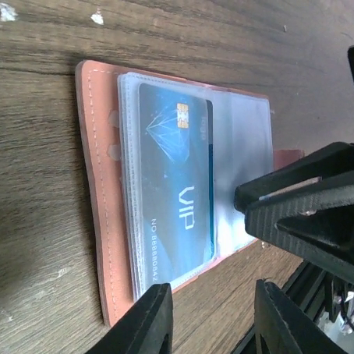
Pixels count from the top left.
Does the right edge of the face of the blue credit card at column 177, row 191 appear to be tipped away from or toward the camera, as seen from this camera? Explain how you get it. Normal (right, down, forward): [0.77, 0.04, -0.64]
Result: Away from the camera
